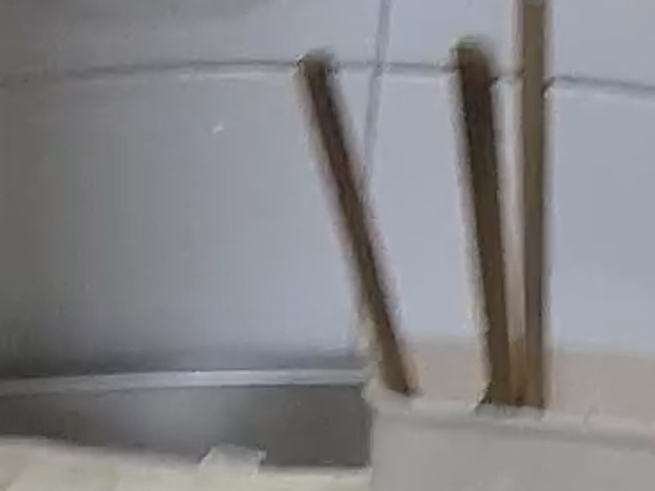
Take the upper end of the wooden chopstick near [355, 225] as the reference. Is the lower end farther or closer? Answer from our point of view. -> Farther
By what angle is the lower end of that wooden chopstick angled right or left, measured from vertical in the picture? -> Right by 15 degrees
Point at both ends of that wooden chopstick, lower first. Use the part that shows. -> [400, 398] and [311, 54]
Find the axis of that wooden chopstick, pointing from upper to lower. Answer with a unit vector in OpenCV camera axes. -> [0.25, 0.84, 0.49]
